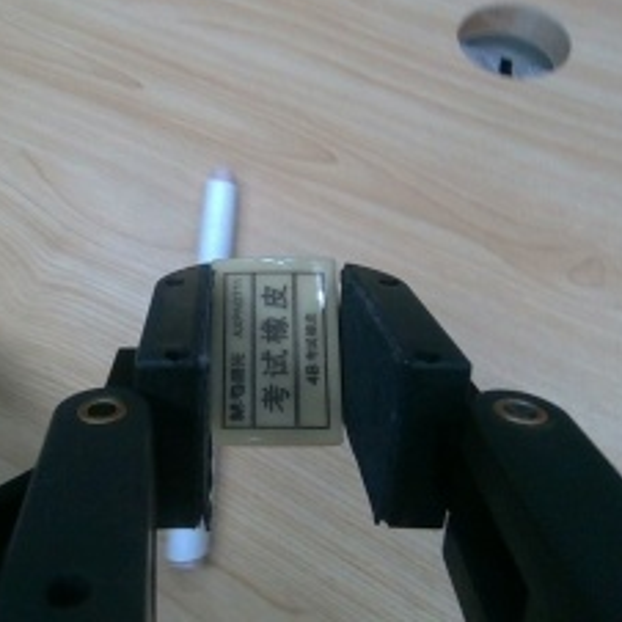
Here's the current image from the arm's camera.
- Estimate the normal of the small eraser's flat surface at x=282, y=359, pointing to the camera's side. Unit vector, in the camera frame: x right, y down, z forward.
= (0.17, -0.25, -0.95)
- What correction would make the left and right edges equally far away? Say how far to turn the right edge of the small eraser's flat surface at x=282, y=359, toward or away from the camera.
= turn it toward the camera by 8 deg
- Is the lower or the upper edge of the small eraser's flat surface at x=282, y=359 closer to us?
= the lower edge
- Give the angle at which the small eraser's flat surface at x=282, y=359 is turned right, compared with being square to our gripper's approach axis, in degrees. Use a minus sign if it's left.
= 1
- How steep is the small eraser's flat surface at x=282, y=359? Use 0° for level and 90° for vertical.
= 13 deg
